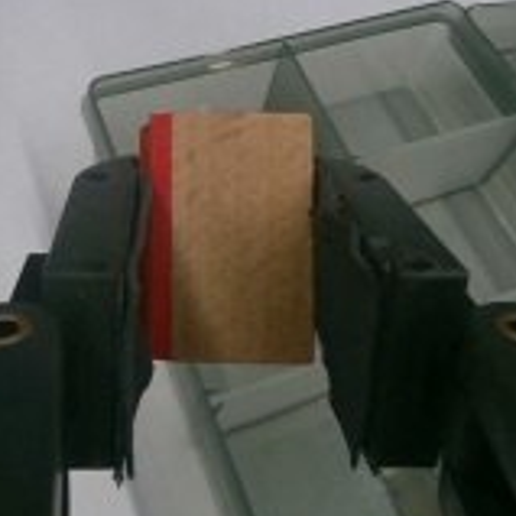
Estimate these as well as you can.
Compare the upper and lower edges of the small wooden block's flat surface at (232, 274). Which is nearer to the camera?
Upper.
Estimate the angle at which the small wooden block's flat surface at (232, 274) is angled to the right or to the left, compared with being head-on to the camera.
Right by 3 deg.
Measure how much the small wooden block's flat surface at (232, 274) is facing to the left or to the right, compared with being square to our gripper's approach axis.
Left by 3 deg.
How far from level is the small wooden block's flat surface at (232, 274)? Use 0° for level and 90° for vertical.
34 deg.
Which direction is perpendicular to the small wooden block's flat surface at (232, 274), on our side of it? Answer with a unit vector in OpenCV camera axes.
[0.08, 0.14, -0.99]
